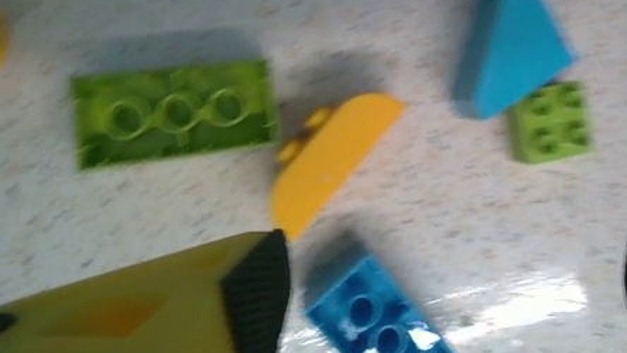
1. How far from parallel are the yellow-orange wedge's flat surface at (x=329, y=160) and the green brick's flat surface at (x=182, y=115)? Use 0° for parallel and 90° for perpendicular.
1°
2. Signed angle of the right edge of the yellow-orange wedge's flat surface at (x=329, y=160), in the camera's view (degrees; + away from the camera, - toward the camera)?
6
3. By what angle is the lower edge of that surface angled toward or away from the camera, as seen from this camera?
away by 8°
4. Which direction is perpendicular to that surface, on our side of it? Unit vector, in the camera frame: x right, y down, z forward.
x=0.08, y=0.16, z=-0.98
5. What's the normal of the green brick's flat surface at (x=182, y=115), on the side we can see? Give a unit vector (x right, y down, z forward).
x=0.08, y=0.15, z=-0.99
